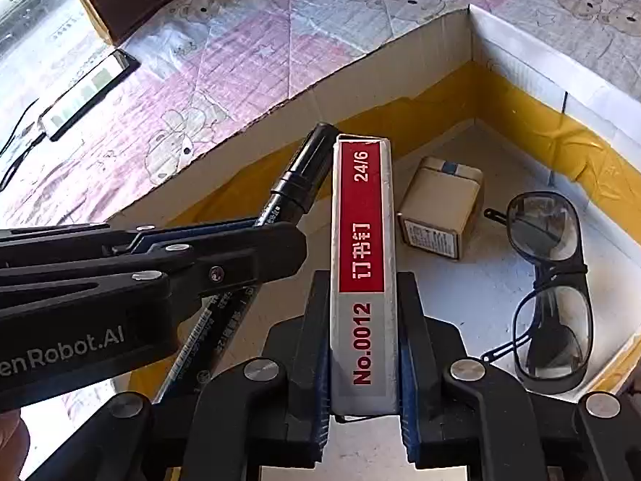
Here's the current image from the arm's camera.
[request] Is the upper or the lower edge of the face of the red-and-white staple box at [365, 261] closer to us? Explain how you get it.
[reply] Normal (right, down, forward): [-0.13, -0.37, -0.92]
Result: the lower edge
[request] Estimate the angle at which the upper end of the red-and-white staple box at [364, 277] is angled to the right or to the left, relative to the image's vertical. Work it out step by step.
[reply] Ends: upper [366, 135]; lower [362, 418]
Result: to the right by 1°
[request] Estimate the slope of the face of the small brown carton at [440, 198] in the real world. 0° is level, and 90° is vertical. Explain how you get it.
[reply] Normal (right, down, forward): [-0.28, -0.43, -0.86]
Up: [-0.27, -0.48, -0.84]
Result: 3°
